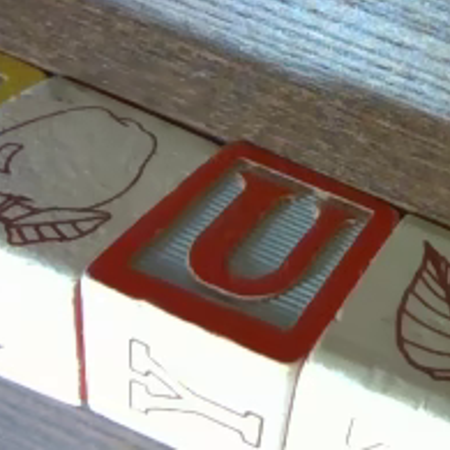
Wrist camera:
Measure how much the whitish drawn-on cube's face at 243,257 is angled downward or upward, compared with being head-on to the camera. Upward by 41 degrees.
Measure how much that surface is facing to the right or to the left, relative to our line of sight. To the right by 2 degrees.
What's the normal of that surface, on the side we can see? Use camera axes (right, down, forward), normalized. [0.02, -0.68, -0.73]
